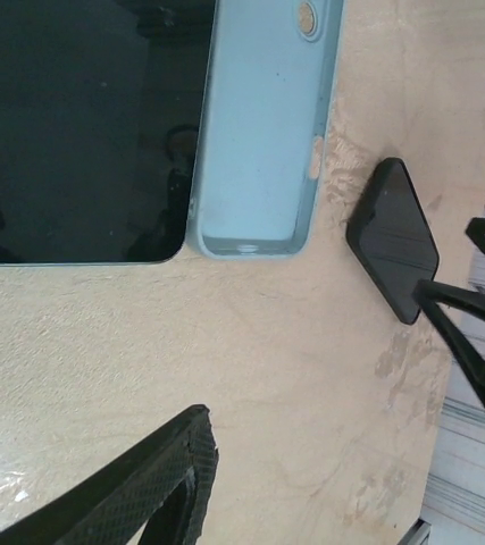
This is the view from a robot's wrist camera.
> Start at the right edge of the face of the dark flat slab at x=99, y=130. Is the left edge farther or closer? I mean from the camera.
closer
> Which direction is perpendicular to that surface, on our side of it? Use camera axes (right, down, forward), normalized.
[0.67, 0.21, -0.71]
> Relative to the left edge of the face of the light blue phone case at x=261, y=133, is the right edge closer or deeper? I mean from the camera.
deeper
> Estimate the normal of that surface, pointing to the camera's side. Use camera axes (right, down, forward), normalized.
[0.70, 0.20, -0.69]
